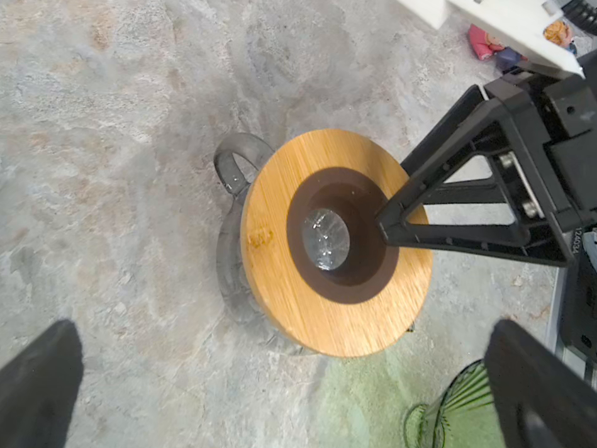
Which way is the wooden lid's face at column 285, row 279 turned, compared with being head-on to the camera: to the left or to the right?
To the right

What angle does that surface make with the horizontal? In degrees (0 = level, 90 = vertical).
1°

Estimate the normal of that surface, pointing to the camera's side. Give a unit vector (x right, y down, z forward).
[0.31, -0.16, -0.94]

